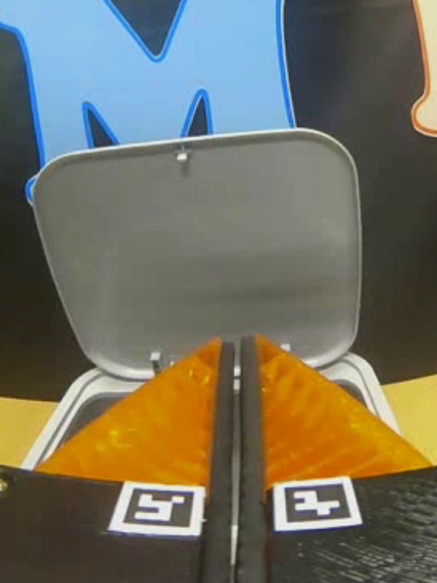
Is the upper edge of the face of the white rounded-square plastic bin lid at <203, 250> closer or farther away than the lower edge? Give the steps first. Normal (right, down, forward): (0.00, 0.57, -0.82)
Result: Closer
